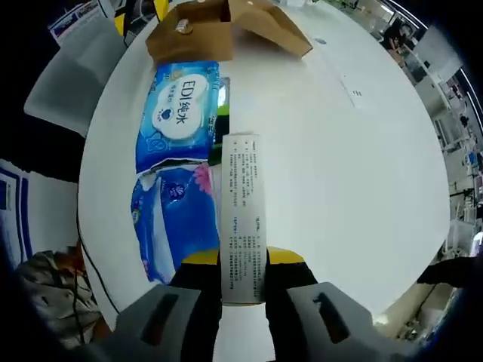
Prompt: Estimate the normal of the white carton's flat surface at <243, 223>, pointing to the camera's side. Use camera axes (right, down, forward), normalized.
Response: x=-0.01, y=-0.39, z=-0.92

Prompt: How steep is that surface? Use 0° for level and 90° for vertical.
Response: 11°

